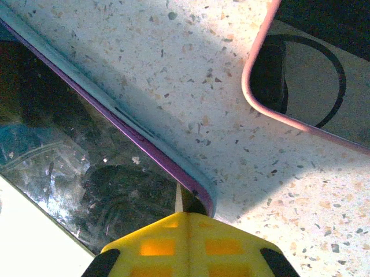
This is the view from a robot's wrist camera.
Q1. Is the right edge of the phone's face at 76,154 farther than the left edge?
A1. No.

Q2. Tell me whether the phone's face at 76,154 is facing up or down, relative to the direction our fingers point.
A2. Up.

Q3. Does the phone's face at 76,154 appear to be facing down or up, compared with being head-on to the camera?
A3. Down.

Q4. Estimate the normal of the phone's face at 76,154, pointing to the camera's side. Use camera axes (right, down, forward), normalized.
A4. (-0.23, 0.23, -0.95)

